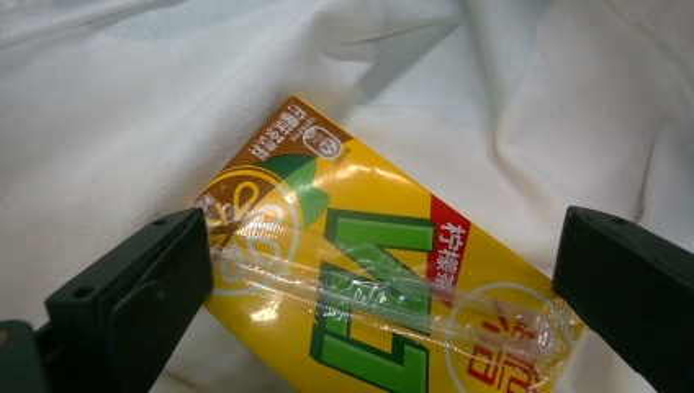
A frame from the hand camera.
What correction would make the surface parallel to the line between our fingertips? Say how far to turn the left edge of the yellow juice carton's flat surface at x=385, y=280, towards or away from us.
Turn it 5° away from us.
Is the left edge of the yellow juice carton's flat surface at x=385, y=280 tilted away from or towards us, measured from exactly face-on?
Towards us.
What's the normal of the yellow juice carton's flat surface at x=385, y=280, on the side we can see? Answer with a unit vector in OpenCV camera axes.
x=0.08, y=-0.28, z=-0.96
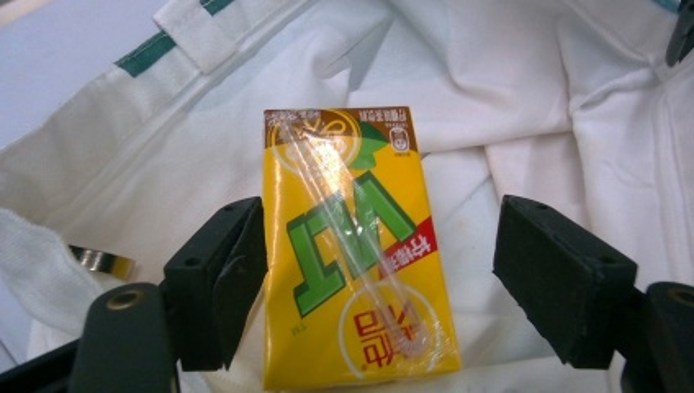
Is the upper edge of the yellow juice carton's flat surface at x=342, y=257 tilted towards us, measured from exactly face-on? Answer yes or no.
No.
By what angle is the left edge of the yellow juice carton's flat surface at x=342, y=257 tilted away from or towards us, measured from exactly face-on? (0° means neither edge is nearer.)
4° towards us.
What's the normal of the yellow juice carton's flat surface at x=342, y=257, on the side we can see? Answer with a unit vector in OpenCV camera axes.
x=0.08, y=-0.42, z=-0.90
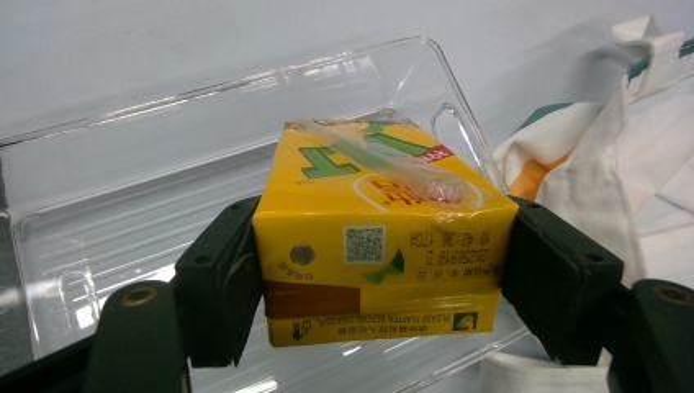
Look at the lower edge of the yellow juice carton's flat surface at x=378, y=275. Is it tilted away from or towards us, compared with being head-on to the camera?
Away from us.
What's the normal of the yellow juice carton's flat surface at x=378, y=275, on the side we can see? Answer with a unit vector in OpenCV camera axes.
x=0.06, y=0.31, z=-0.95
